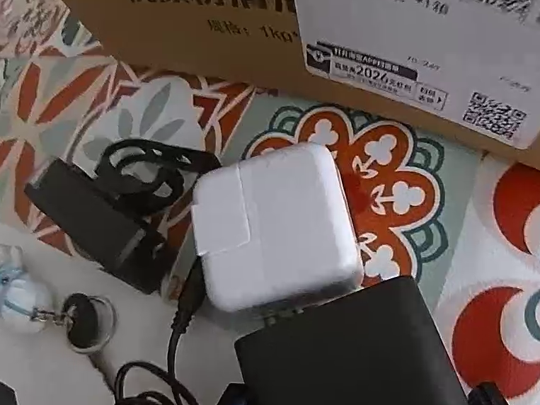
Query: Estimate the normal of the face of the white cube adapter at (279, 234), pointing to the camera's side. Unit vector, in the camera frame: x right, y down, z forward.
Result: [-0.27, -0.32, -0.91]
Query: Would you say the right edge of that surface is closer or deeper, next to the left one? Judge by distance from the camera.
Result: Closer.
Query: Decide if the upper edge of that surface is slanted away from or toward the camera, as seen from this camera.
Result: Away.
